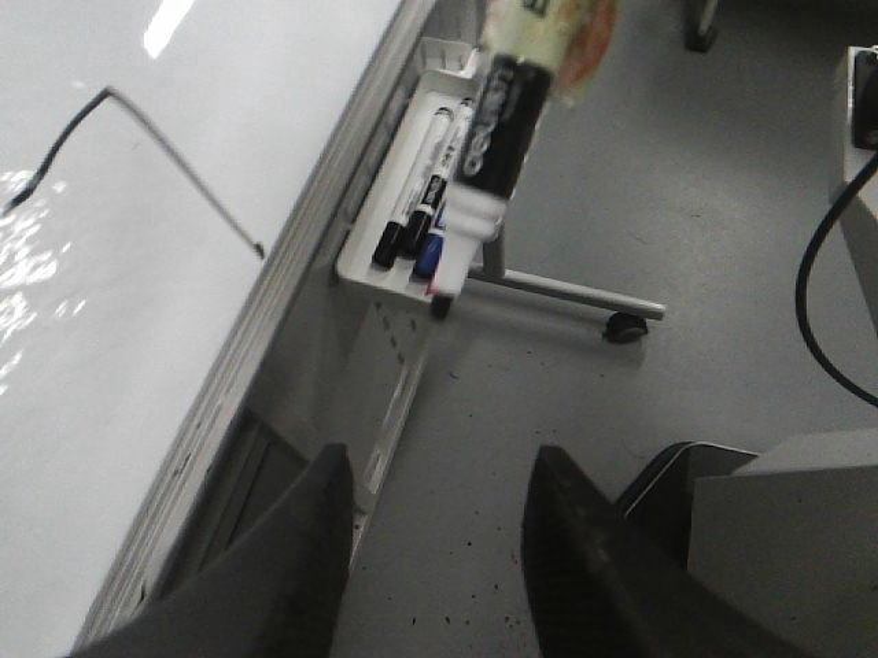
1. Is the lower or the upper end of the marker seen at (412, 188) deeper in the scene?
Upper.
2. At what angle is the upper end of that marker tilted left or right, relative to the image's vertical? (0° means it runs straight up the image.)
23° right.
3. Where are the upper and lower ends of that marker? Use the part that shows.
(446, 107) and (379, 266)
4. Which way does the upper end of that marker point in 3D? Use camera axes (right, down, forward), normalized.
(0.32, -0.87, 0.38)
